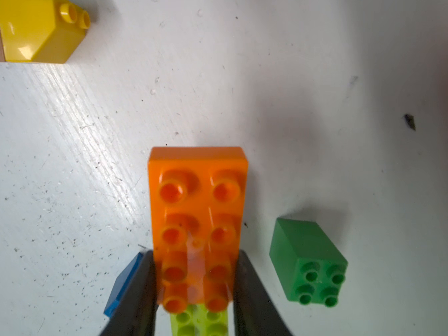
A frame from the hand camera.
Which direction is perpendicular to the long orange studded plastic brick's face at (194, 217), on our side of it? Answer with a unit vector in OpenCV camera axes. (0.16, 0.38, -0.91)
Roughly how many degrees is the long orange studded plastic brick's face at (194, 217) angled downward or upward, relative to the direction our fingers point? Upward by 12°.
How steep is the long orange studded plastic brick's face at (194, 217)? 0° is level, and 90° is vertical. 2°.
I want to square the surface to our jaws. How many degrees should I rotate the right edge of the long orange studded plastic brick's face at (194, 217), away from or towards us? Turn it towards us by 2°.
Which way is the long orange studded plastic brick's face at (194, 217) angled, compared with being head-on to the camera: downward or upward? Downward.
